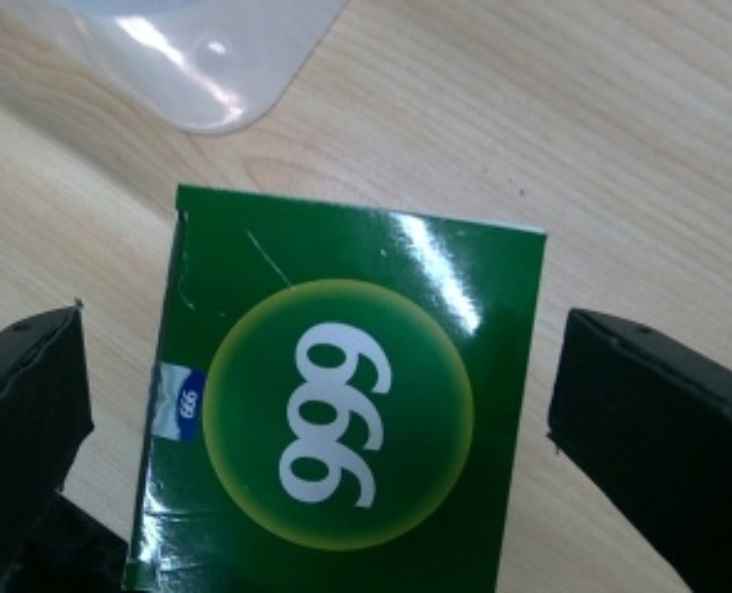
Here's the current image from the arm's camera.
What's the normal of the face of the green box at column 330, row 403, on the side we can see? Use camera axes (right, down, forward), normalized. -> x=0.12, y=-0.03, z=-0.99
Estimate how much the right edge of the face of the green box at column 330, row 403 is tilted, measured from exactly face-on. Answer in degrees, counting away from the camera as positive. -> 3
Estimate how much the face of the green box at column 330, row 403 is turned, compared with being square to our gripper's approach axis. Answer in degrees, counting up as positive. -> 19
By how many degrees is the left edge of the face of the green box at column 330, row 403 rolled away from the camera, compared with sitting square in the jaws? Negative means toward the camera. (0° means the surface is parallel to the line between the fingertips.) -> 3
